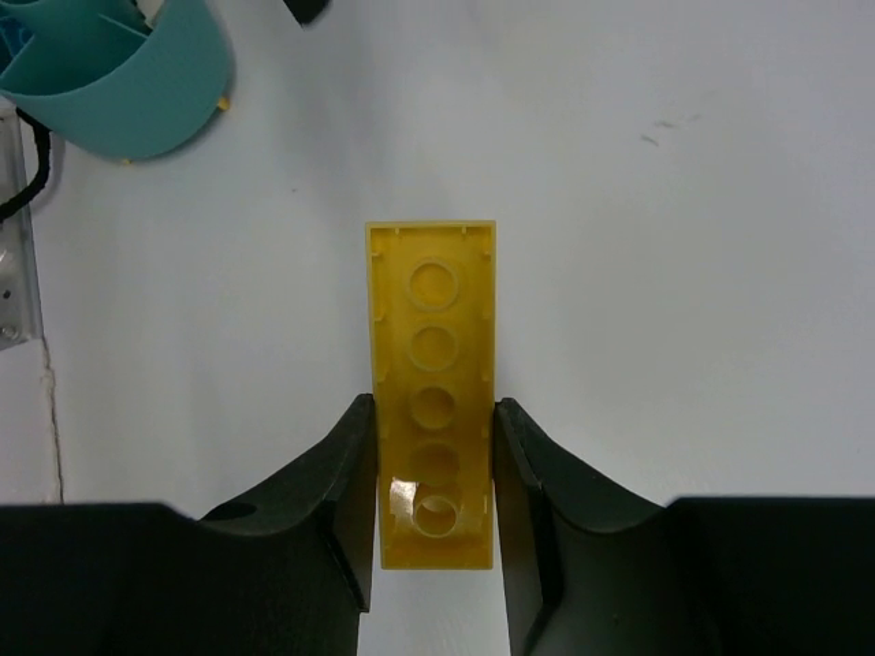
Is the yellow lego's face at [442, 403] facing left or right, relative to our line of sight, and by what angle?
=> 0°.
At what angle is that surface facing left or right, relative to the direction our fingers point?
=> 0°.
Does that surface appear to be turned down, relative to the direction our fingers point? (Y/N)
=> N
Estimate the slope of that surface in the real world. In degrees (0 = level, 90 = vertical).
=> 25°.
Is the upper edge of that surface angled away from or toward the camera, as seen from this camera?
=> Toward the camera.
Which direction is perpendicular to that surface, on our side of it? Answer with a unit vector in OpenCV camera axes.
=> (-0.01, 0.18, -0.98)
